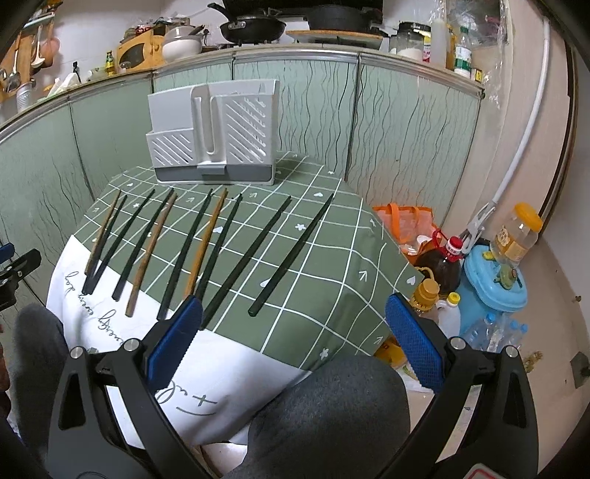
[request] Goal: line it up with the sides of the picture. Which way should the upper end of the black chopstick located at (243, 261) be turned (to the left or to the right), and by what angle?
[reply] turn it 35° left
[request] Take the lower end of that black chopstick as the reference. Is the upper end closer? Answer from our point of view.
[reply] no
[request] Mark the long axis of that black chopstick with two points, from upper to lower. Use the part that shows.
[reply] (291, 196) and (198, 327)
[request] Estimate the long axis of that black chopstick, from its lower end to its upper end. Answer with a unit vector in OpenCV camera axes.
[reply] x=0.34, y=-0.62, z=0.71
